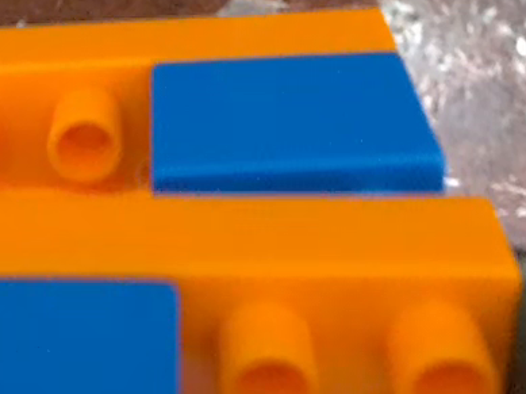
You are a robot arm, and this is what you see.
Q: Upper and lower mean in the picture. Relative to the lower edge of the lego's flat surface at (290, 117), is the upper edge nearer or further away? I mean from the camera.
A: Further away
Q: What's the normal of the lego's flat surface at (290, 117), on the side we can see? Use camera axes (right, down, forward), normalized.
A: x=0.03, y=-0.68, z=-0.74
